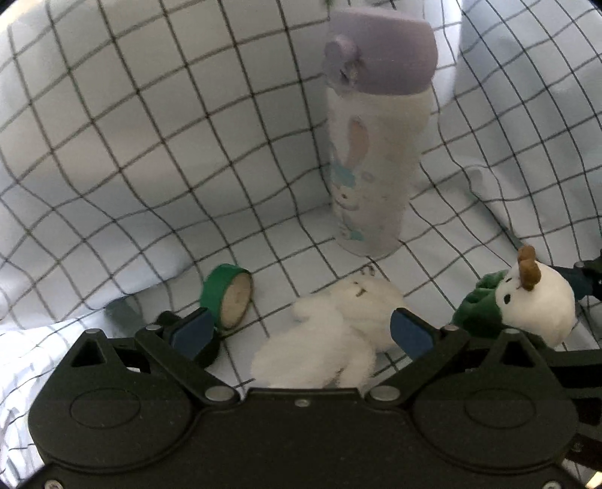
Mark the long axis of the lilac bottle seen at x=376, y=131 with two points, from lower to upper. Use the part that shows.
x=363, y=256 and x=379, y=8
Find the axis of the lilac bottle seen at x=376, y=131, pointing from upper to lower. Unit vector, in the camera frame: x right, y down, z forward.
x=0.11, y=0.57, z=0.82
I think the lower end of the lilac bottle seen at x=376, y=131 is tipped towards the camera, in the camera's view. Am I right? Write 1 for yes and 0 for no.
0
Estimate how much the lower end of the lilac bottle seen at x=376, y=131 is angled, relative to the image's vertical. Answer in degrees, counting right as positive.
-4
